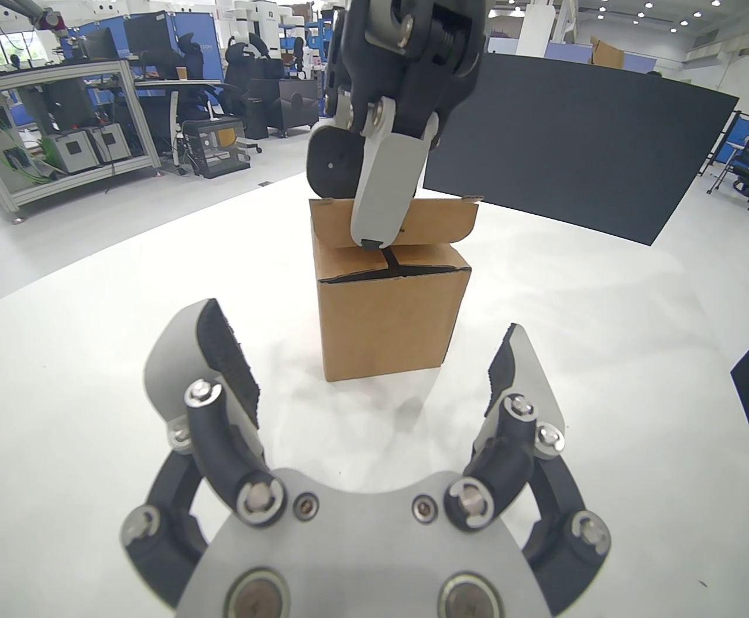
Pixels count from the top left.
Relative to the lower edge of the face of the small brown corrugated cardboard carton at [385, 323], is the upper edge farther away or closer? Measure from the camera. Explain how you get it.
Normal (right, down, forward): (0.19, 0.64, -0.74)
Result: closer
